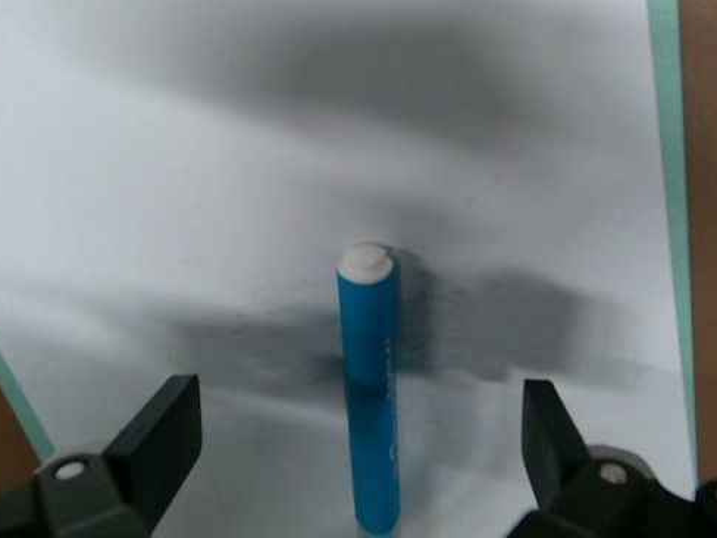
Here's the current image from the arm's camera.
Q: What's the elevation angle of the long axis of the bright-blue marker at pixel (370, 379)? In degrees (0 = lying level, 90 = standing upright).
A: 1 degree
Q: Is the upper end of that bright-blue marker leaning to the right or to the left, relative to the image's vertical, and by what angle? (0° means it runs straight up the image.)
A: 1 degree left
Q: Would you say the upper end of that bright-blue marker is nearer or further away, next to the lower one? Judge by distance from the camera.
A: nearer
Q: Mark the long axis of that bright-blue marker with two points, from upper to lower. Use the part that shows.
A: (367, 244) and (374, 535)
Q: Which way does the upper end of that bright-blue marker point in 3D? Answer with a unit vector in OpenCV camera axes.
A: x=-0.03, y=-0.88, z=-0.48
